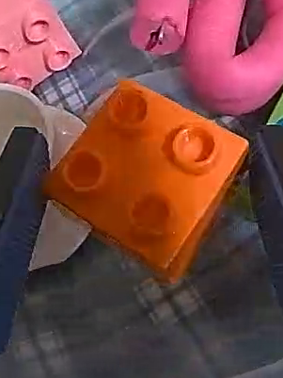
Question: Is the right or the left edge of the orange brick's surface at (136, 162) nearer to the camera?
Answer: right

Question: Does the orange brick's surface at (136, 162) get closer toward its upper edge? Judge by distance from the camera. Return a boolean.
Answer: false

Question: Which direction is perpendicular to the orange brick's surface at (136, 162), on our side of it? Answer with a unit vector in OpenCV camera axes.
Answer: [-0.15, -0.25, -0.95]

